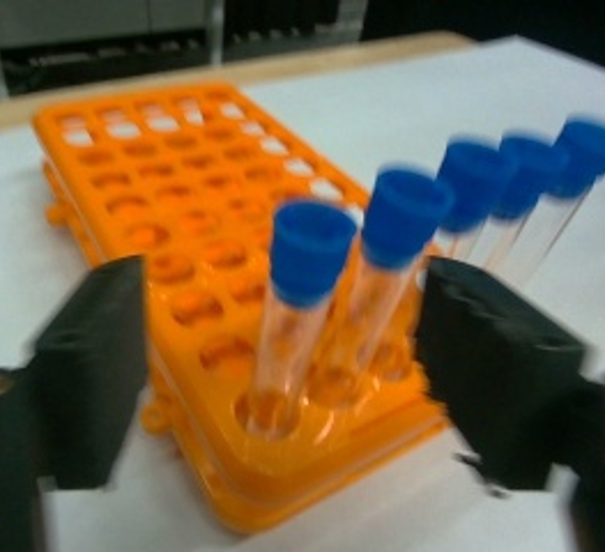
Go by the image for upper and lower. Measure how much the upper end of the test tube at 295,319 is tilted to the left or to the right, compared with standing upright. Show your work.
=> Ends: upper 322,203; lower 268,438
Axis, lower to upper (right, down, forward): (0.15, -0.68, -0.72)
Up: (0.16, -0.73, -0.66)
Result: 0°.
